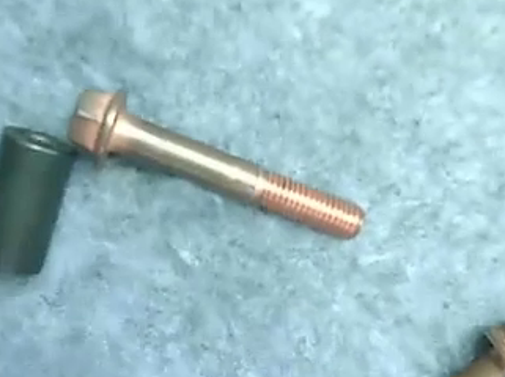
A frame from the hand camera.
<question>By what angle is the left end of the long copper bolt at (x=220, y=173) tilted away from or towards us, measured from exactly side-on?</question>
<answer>towards us by 7 degrees</answer>
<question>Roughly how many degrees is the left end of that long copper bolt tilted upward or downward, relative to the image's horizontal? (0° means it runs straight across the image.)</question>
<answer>upward by 22 degrees</answer>
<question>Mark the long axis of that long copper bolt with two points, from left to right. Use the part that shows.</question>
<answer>(x=73, y=113) and (x=360, y=228)</answer>
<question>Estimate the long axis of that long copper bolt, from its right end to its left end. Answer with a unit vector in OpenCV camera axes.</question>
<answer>[-0.92, -0.36, -0.17]</answer>
